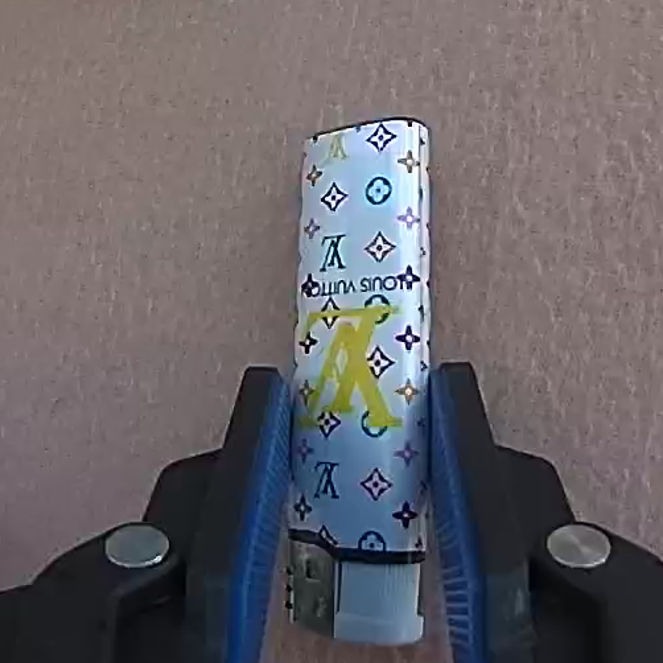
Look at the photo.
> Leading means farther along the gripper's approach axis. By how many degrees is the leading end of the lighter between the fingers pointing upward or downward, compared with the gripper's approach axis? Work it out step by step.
Ends: upper (364, 119); lower (355, 645)
Axis, lower to upper (right, down, forward): [0.02, -0.99, 0.11]
Fingers: [0.03, -0.43, 0.90]
Result: 58 degrees up
